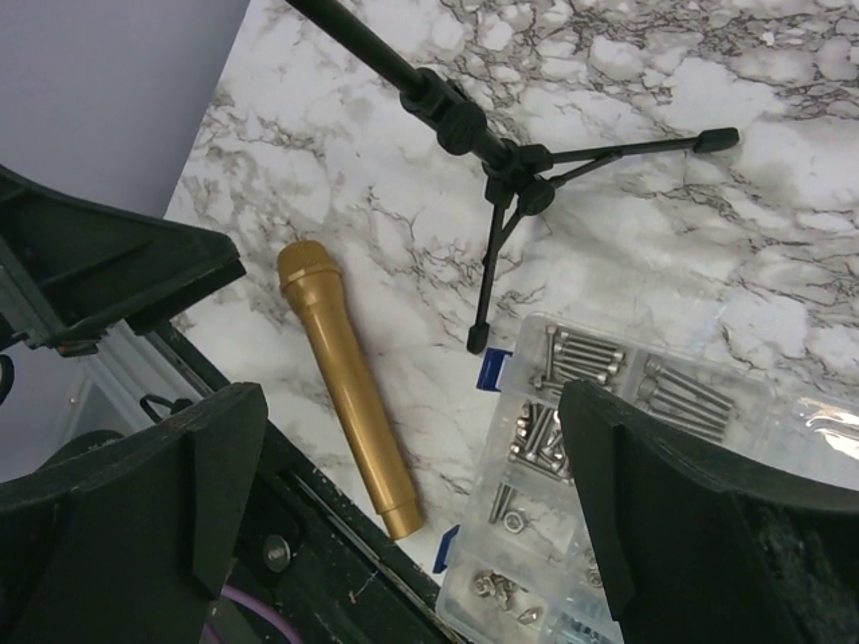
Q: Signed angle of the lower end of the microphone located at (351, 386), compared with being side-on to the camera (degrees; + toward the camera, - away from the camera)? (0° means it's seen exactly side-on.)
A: 11
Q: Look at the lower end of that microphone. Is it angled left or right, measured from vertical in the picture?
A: right
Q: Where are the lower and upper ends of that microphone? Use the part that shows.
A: (405, 536) and (298, 241)
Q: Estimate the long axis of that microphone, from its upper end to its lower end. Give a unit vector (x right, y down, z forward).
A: [0.37, 0.90, -0.23]
